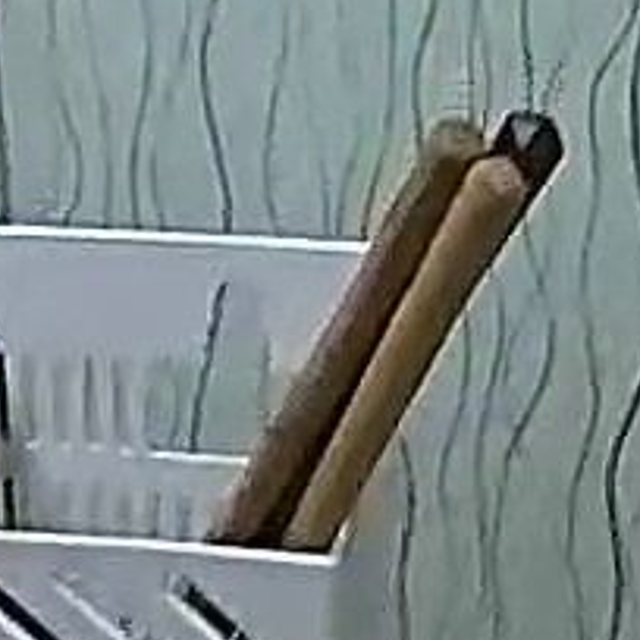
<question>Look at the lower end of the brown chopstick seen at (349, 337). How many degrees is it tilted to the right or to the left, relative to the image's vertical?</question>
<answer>28 deg left</answer>
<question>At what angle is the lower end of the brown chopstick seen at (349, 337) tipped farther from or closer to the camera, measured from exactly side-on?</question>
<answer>49 deg farther</answer>
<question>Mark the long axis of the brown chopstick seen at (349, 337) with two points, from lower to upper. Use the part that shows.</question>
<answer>(233, 553) and (463, 120)</answer>
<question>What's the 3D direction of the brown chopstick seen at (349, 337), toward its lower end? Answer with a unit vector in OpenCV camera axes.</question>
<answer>[-0.30, 0.59, 0.75]</answer>
